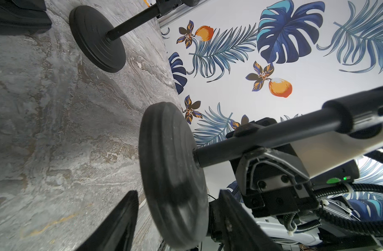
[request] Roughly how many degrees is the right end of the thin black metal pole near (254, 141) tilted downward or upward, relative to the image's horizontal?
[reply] 17° upward
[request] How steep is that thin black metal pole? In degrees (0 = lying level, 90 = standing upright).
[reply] 80°
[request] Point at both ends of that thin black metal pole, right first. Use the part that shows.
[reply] (340, 115) and (194, 159)
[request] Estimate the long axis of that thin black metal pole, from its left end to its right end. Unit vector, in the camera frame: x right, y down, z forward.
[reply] [0.95, -0.30, -0.08]
